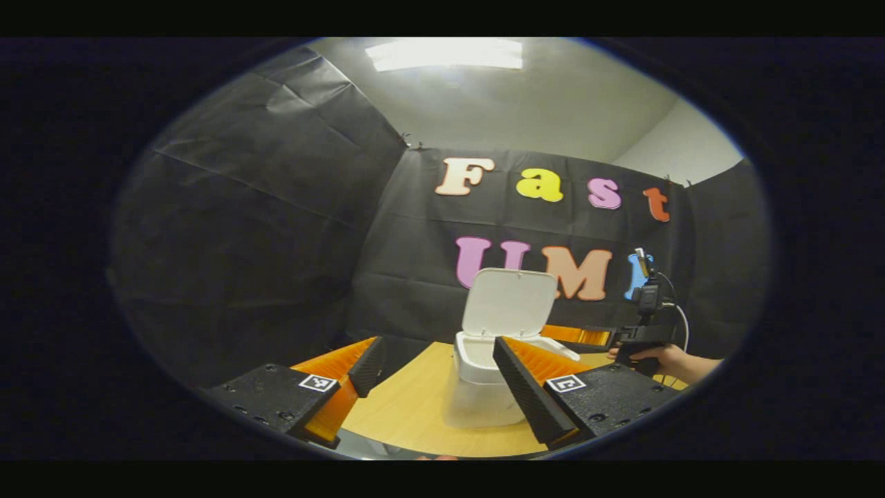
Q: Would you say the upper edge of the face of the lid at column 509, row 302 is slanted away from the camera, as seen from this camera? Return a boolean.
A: False
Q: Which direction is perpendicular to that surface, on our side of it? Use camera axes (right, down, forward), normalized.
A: [0.04, 0.14, -0.99]
